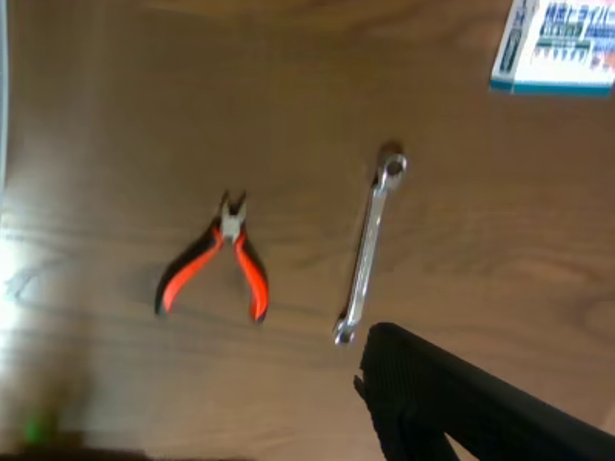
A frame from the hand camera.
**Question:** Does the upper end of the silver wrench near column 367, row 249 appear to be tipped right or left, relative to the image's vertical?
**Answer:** right

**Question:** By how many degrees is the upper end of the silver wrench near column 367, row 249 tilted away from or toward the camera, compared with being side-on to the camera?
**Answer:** toward the camera by 22°

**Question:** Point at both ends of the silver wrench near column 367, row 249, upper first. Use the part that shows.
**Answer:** column 389, row 152 and column 344, row 347

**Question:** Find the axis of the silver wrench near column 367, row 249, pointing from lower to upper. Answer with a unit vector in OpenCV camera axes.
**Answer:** (0.18, -0.92, -0.35)

